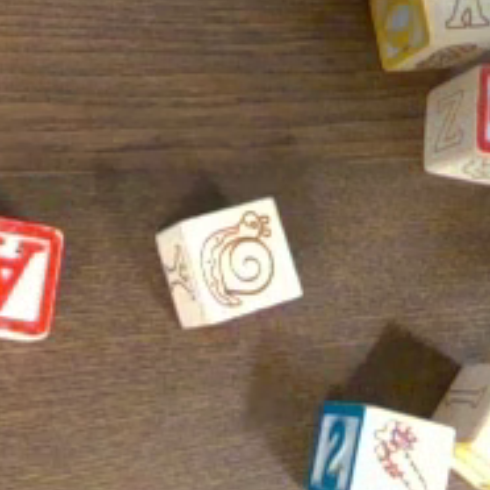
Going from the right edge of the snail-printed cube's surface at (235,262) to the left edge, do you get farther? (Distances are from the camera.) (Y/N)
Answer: N
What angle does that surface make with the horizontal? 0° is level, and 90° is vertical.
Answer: 1°
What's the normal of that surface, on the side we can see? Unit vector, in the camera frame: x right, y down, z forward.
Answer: (0.33, -0.14, -0.93)
